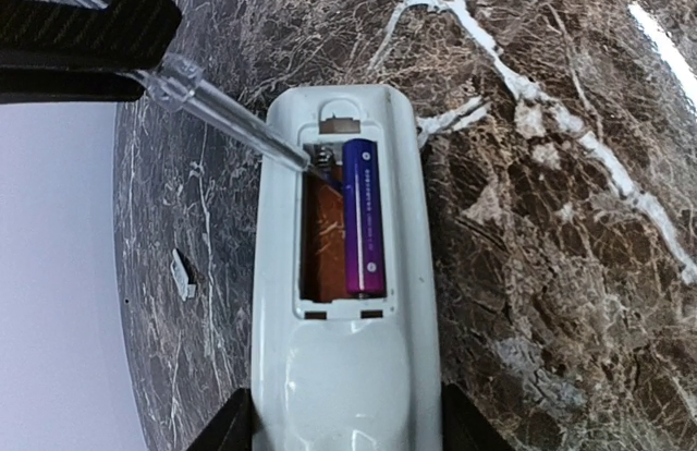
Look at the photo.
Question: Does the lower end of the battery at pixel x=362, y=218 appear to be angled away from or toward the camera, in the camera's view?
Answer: Toward the camera

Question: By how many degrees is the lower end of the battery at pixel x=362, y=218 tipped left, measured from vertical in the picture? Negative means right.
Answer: -2

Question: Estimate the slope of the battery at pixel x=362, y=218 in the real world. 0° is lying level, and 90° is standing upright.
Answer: 11 degrees

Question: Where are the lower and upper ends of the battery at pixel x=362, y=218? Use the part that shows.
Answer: x=365, y=297 and x=359, y=138

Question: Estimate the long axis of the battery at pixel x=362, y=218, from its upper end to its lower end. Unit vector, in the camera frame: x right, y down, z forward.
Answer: [0.02, 0.95, -0.32]

